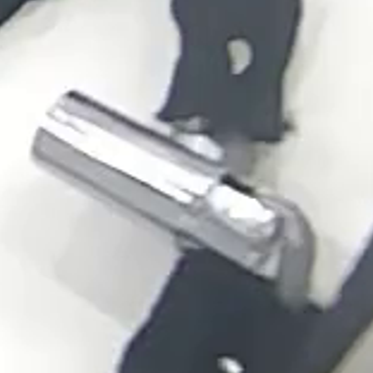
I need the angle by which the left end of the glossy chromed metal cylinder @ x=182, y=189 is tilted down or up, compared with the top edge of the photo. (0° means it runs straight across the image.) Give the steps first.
Ends: left x=45, y=112; right x=331, y=274
Result: up by 30 deg
